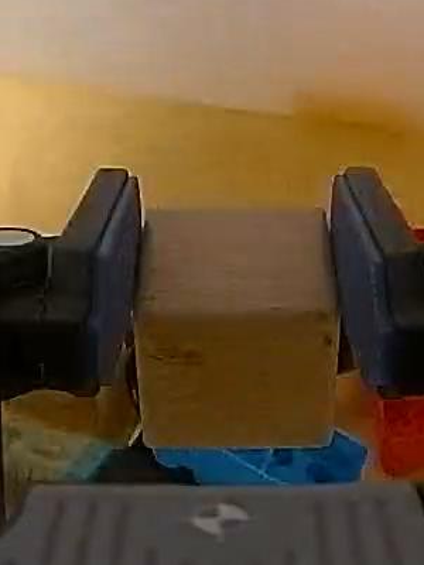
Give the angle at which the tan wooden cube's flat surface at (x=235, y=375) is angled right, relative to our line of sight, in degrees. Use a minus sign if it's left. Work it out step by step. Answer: Normal (right, down, forward): [-0.04, 0.59, -0.81]
Result: -1
